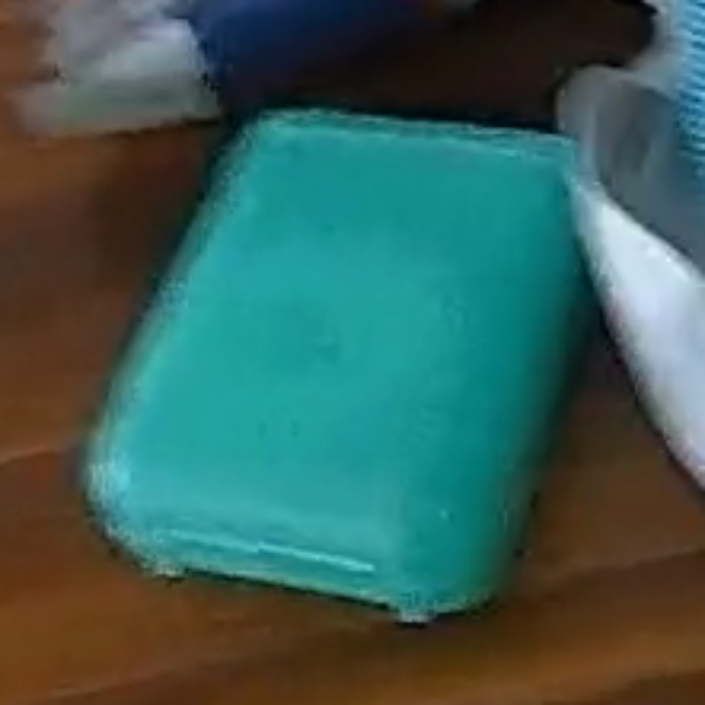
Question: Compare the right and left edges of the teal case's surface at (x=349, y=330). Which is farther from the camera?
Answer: The left edge.

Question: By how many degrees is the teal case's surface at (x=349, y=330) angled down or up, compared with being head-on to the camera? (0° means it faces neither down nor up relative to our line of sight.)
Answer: 35° up.

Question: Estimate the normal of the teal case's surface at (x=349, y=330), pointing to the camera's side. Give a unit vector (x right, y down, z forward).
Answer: (-0.24, -0.55, -0.80)

